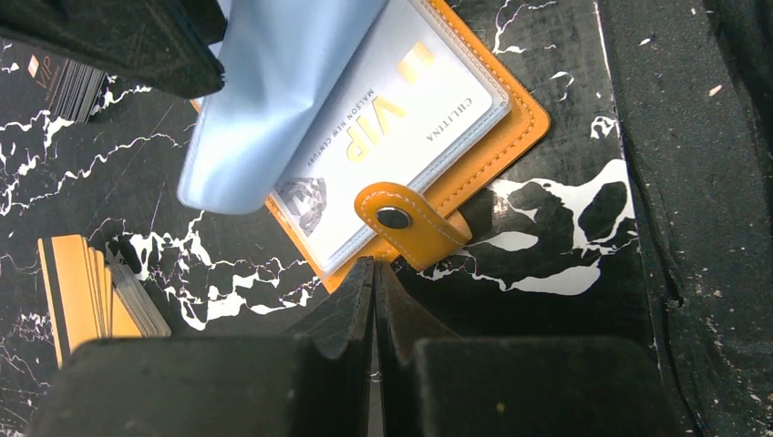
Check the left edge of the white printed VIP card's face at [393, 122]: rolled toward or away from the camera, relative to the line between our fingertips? Away.
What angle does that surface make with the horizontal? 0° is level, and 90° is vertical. 2 degrees.
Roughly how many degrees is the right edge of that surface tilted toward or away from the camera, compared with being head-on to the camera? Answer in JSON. {"direction": "toward", "degrees": 25}
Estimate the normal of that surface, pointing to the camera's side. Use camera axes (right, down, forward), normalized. [-0.44, 0.13, -0.89]
